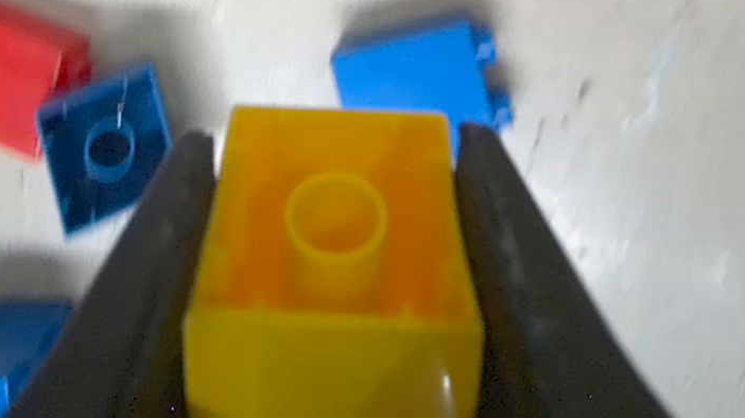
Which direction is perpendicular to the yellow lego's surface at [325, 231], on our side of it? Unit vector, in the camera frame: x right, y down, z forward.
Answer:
x=0.14, y=-0.58, z=-0.80
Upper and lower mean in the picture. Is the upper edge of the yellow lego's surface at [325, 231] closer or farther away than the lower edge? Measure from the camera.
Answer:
Farther away.
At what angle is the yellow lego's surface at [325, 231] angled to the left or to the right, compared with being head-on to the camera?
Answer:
7° right.
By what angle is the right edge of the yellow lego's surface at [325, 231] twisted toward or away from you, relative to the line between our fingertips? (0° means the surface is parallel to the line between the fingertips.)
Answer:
7° away.
